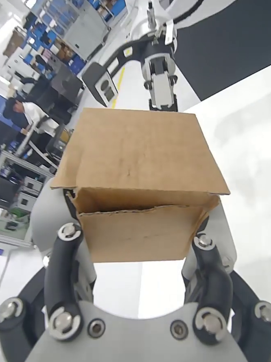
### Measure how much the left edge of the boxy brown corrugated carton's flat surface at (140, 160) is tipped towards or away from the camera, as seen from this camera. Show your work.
Normal (right, down, forward): (0.03, -0.72, -0.69)
Result: 4° towards.

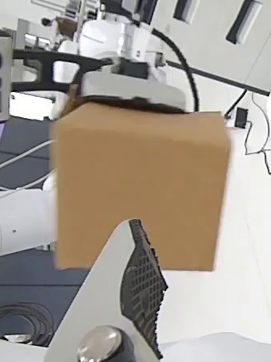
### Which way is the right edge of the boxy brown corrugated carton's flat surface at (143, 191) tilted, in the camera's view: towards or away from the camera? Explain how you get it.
Normal (right, down, forward): (-0.18, 0.38, -0.91)
Result: Towards.

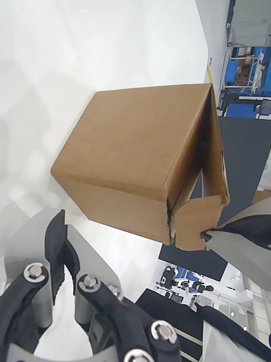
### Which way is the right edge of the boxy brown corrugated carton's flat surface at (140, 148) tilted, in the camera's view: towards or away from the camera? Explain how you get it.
Normal (right, down, forward): (-0.16, -0.57, -0.80)
Result: Towards.

